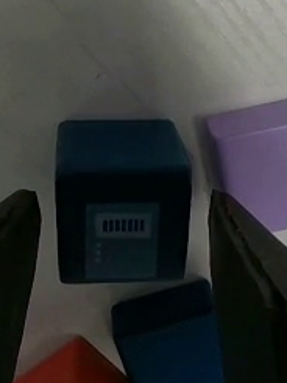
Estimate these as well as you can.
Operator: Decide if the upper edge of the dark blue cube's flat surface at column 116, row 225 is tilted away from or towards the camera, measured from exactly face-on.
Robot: Towards
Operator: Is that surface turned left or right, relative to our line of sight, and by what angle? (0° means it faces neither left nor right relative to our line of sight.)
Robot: 4 degrees right
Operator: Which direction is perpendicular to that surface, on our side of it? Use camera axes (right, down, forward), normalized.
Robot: (0.11, 0.42, -0.90)
